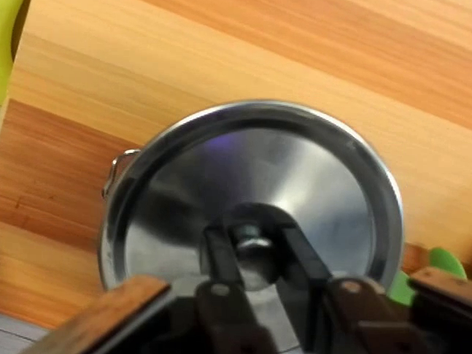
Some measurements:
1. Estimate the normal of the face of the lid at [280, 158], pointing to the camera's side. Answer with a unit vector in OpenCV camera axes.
x=0.14, y=0.24, z=-0.96
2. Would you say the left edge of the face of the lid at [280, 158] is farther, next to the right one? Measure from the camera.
No
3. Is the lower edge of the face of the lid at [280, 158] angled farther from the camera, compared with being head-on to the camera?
Yes
